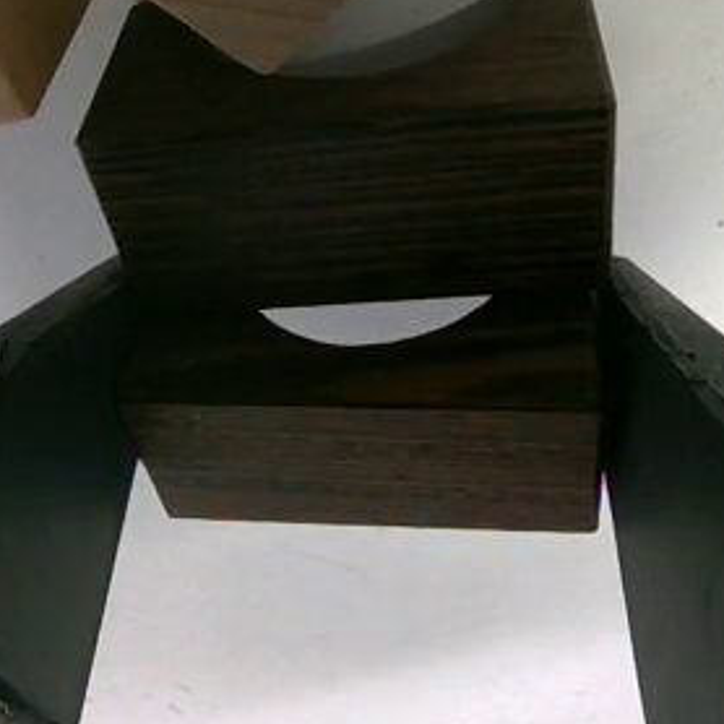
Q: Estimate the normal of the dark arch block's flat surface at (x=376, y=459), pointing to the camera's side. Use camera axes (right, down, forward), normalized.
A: (-0.13, 0.77, -0.63)
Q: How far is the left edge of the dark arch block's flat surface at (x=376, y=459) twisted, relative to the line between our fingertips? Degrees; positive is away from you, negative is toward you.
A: 5
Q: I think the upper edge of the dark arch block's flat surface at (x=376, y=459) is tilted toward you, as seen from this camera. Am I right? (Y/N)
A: Y
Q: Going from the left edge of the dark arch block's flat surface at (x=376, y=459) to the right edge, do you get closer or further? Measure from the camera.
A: closer
